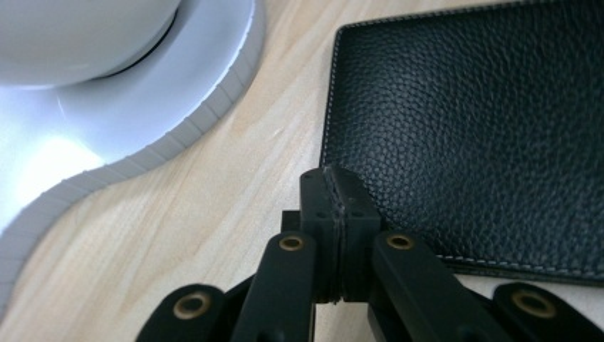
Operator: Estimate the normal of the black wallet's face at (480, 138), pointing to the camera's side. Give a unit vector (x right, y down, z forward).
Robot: [-0.31, -0.22, -0.92]
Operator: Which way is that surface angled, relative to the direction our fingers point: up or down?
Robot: Up.
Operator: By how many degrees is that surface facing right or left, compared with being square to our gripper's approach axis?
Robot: Left by 21 degrees.
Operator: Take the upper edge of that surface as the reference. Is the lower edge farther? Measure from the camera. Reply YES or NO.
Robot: NO
